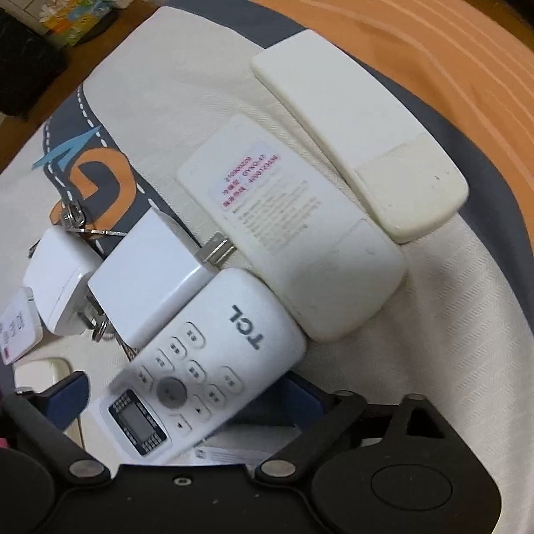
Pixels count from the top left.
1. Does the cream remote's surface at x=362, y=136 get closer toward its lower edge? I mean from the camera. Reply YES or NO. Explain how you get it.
Normal (right, down, forward): (-0.24, -0.23, -0.94)
Result: YES
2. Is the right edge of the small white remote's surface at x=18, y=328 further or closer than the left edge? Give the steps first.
Normal (right, down, forward): (-0.39, 0.00, -0.92)
Result: Closer.
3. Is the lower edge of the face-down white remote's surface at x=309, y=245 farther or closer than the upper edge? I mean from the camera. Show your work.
Normal (right, down, forward): (-0.23, -0.21, -0.95)
Result: Closer.
